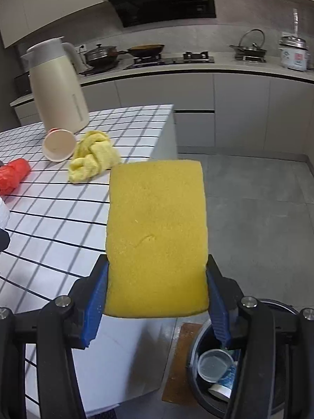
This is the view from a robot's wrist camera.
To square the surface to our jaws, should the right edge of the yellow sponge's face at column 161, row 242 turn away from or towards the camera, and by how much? turn it away from the camera by 7°
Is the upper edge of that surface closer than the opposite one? no
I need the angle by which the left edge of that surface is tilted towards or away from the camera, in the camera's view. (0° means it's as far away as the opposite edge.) away by 5°
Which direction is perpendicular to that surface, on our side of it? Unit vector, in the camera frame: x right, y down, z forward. [-0.10, -0.44, -0.89]
